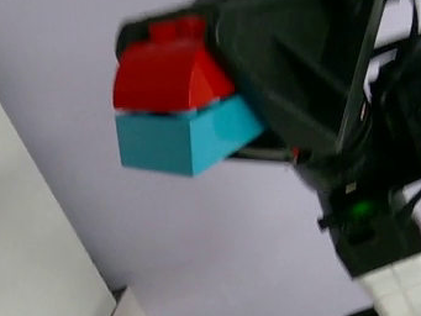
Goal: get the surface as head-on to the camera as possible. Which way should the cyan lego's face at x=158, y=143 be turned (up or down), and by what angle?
turn it up by 19°

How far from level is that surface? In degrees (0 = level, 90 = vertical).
70°

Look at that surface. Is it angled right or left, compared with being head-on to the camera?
left

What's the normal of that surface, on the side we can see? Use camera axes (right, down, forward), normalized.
x=-0.42, y=0.30, z=-0.86

